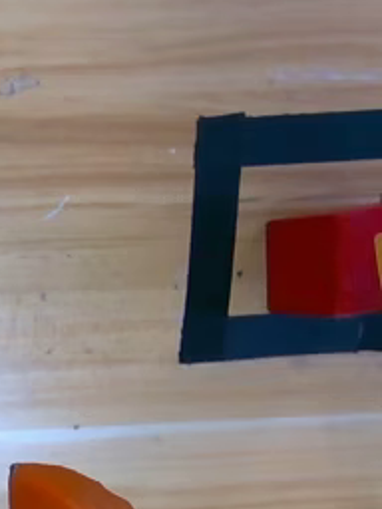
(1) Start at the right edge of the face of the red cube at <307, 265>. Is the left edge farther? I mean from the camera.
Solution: yes
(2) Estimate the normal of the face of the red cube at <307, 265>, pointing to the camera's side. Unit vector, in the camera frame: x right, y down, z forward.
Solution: x=-0.86, y=0.08, z=-0.50
